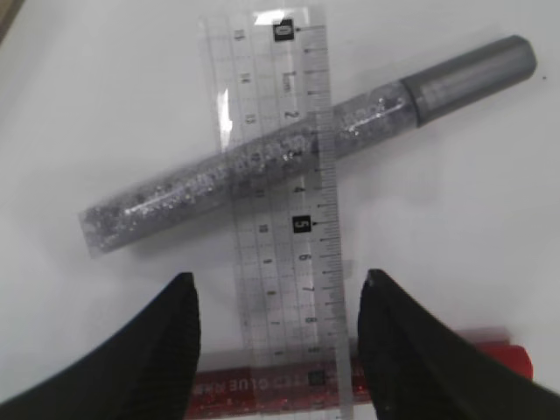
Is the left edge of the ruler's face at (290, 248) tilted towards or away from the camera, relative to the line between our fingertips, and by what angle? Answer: Away by 4°.
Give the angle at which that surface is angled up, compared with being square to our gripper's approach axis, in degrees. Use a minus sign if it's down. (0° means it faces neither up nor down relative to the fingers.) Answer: 8
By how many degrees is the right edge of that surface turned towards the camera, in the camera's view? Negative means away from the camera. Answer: 1
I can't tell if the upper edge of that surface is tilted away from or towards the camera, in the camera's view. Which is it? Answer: Towards.
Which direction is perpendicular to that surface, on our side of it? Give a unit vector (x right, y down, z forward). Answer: [-0.04, 0.33, -0.94]
